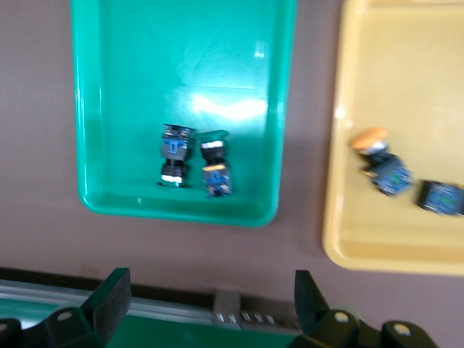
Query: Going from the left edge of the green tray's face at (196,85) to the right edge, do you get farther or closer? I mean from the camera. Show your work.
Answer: Normal (right, down, forward): x=-0.08, y=0.18, z=-0.98
Result: Closer
